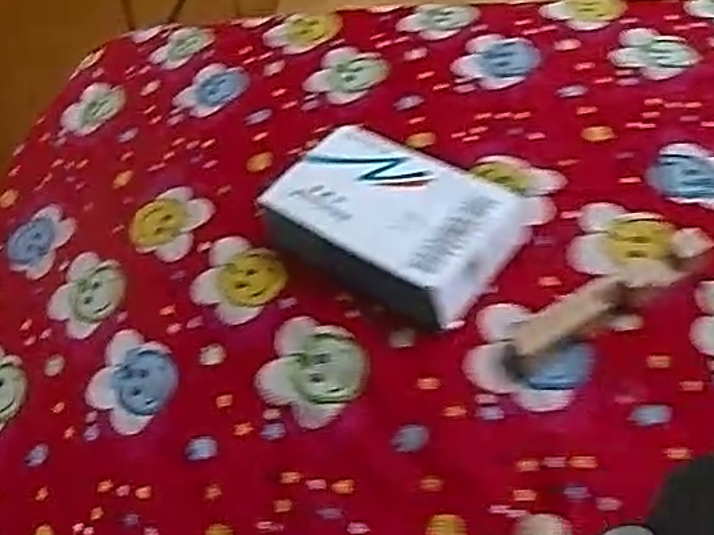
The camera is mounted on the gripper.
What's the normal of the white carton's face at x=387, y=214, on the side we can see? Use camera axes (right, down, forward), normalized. [-0.26, -0.69, -0.67]
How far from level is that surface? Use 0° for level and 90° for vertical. 1°
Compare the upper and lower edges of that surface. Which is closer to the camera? lower
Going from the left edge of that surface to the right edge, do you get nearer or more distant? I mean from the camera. nearer
